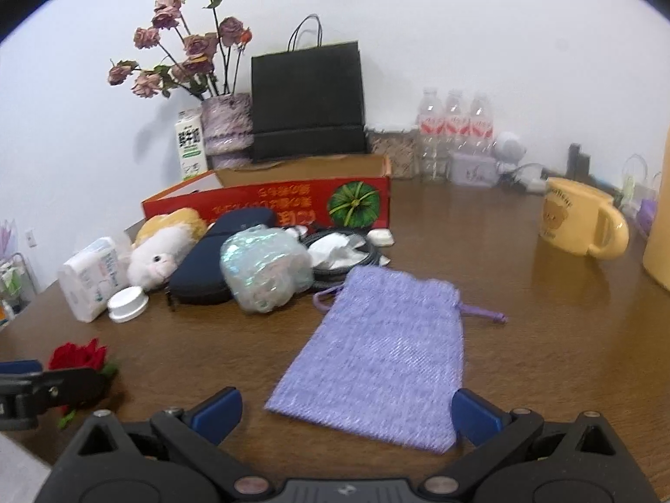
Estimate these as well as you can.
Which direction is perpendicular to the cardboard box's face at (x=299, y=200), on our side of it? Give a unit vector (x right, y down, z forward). x=-0.12, y=0.42, z=-0.90
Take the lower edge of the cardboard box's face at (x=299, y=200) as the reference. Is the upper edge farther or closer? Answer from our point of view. closer
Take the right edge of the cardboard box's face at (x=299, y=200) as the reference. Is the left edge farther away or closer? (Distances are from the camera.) farther away
